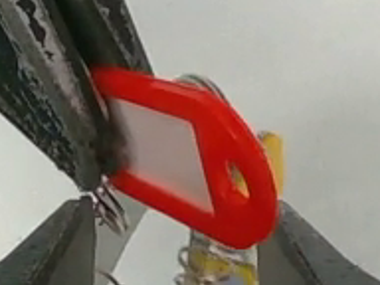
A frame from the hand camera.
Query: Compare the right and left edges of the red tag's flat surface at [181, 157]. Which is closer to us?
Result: The right edge
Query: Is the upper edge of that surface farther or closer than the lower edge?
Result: Closer
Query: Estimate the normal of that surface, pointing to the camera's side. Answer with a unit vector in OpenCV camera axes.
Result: [-0.79, 0.34, -0.51]
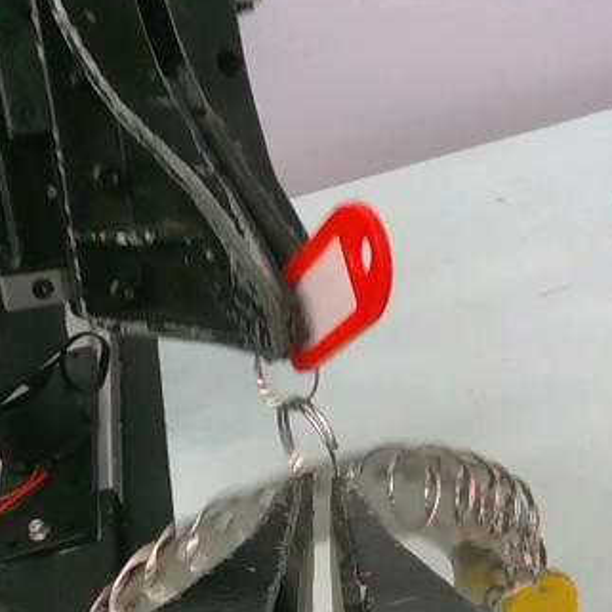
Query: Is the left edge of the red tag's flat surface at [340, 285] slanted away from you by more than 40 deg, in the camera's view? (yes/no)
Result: Yes
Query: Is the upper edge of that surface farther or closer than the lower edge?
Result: Closer
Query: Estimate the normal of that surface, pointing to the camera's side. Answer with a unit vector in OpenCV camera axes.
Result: [-0.90, 0.11, -0.43]
